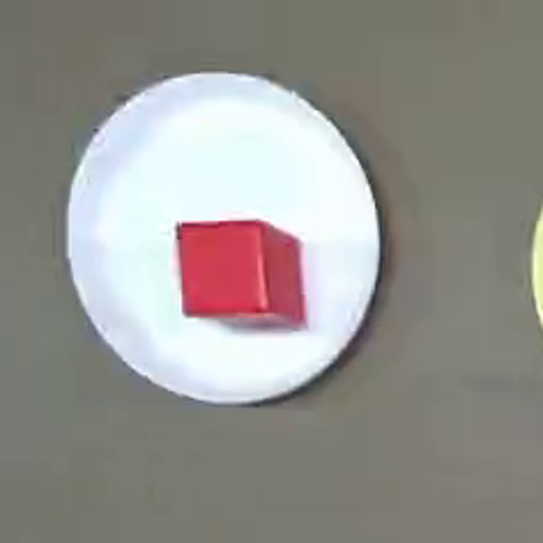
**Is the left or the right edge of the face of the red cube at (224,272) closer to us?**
right

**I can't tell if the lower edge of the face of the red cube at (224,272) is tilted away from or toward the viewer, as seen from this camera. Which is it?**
toward

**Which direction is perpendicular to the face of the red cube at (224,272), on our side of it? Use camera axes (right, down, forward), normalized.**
(-0.43, -0.17, -0.89)

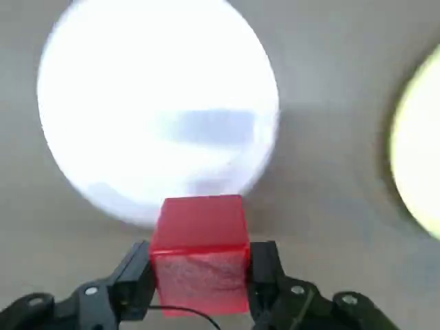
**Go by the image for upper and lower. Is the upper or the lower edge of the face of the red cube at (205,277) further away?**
lower

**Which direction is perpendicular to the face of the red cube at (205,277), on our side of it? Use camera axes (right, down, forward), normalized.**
(-0.01, 0.35, -0.94)

